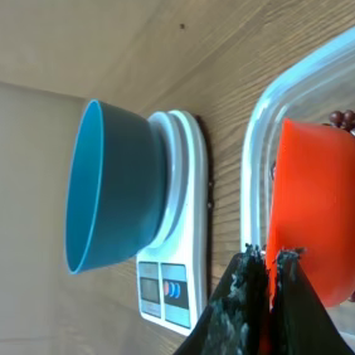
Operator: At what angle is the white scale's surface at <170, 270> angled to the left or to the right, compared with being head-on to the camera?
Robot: Left by 69 degrees
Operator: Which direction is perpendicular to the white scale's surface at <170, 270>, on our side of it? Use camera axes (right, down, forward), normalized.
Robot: (-0.92, 0.04, -0.38)
